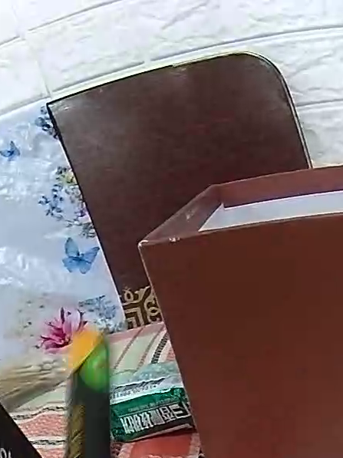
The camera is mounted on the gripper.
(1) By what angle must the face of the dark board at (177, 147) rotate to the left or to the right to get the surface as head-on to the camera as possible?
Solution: Turn it 8 degrees to the right.
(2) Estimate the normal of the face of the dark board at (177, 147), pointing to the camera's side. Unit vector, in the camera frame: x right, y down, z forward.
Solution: x=-0.15, y=0.05, z=-0.99
